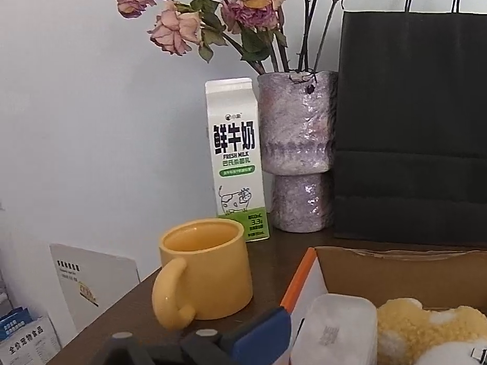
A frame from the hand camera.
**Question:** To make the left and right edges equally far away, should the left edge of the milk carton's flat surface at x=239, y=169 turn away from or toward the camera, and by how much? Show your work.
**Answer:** Normal (right, down, forward): x=0.16, y=0.19, z=-0.97
Result: turn it away from the camera by 9°

